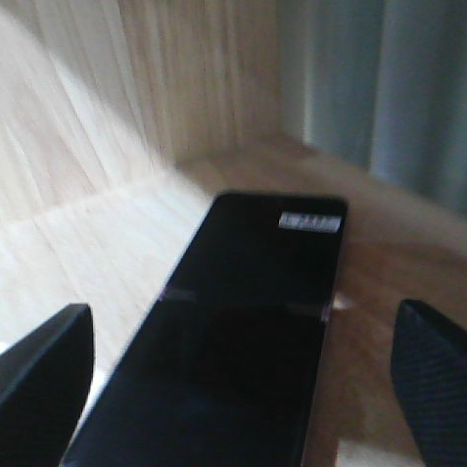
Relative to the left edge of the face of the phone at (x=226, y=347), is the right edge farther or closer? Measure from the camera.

closer

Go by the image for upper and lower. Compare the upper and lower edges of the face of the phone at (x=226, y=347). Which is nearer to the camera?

lower

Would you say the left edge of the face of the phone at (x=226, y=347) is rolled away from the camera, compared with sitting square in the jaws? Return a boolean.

true

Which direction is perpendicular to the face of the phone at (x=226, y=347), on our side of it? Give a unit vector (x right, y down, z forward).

x=-0.12, y=-0.83, z=-0.55

